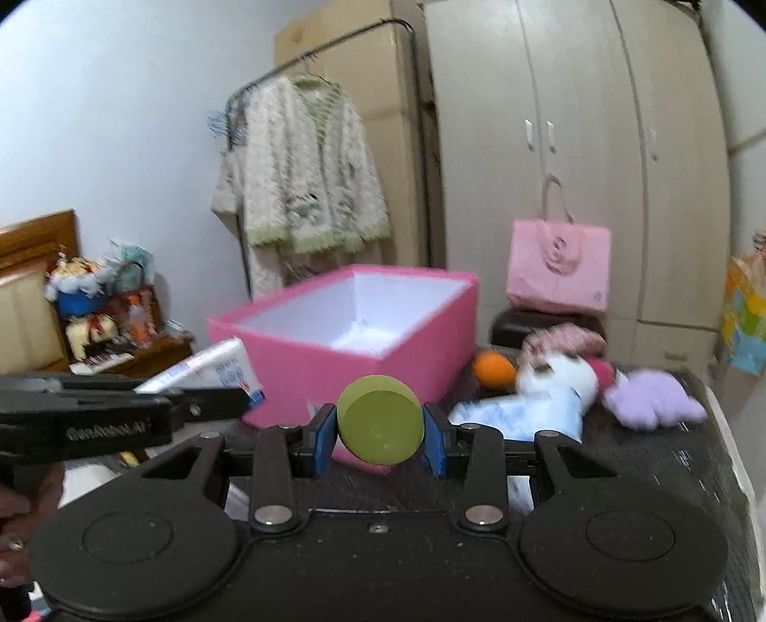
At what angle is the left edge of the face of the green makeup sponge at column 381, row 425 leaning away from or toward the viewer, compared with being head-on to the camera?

Toward by 1°

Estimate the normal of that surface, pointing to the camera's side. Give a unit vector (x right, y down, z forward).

x=0.02, y=-0.01, z=-1.00

